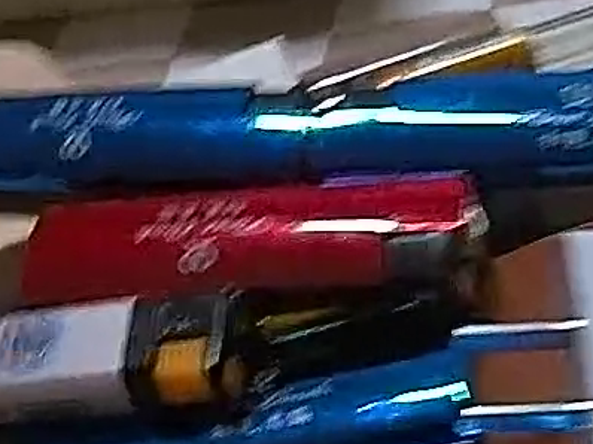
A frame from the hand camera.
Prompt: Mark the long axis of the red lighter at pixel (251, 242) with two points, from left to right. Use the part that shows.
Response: (18, 258) and (486, 228)

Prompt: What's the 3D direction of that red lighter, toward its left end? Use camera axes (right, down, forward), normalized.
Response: x=-0.96, y=0.06, z=0.26

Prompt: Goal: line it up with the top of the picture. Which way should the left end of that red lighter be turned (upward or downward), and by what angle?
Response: turn it 4° up

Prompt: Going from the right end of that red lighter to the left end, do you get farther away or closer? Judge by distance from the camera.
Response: farther away

